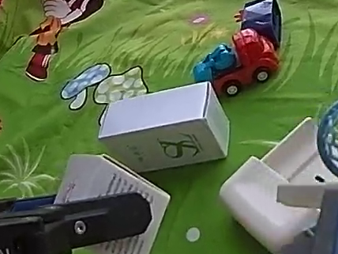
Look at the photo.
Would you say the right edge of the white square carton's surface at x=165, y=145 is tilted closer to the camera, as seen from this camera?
Yes
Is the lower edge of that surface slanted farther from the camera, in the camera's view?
Yes
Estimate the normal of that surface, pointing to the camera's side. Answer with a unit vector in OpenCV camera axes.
x=-0.15, y=0.72, z=-0.67
